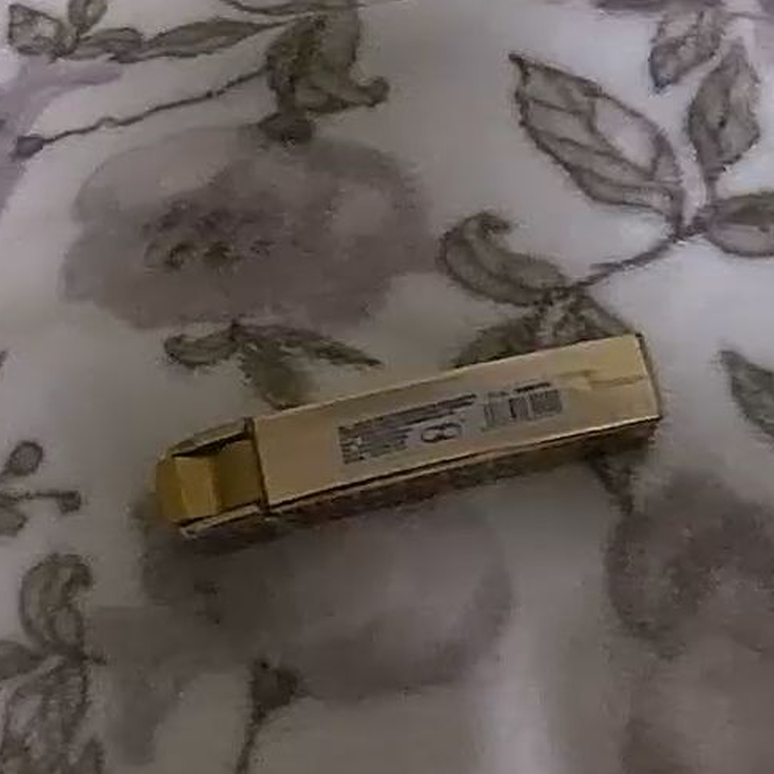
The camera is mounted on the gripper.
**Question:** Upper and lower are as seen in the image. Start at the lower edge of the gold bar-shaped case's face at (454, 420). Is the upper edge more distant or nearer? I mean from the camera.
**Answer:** More distant.

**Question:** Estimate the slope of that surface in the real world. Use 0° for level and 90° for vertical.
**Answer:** 10 degrees.

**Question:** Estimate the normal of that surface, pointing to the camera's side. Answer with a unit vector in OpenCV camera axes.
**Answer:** (-0.06, -0.30, -0.95)

